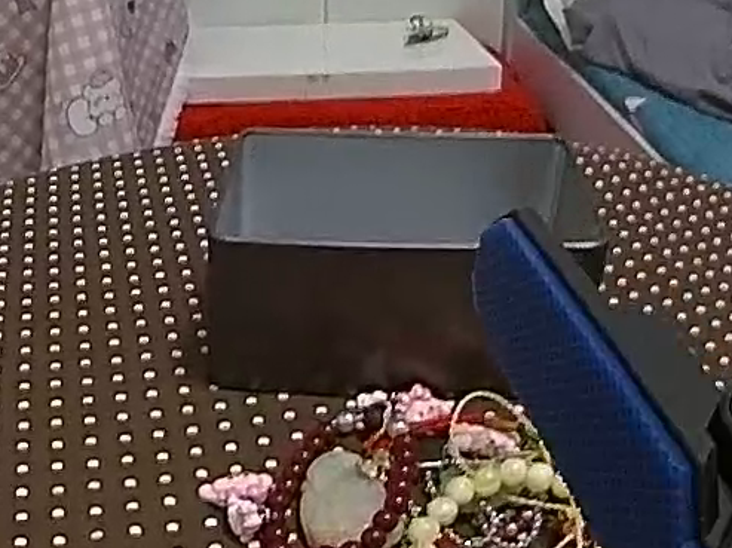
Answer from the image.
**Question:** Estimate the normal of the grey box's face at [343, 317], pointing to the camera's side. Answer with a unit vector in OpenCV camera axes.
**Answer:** (0.01, 0.55, -0.84)

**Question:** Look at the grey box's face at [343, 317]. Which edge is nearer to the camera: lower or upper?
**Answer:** Upper

